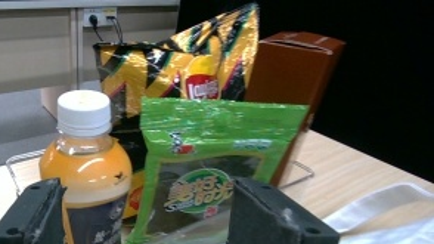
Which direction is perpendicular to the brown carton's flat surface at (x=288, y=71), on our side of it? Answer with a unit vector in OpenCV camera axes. (-0.38, 0.32, -0.87)
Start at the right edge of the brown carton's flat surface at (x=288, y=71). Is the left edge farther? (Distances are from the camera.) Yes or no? Yes
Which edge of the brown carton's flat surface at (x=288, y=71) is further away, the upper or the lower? The lower edge
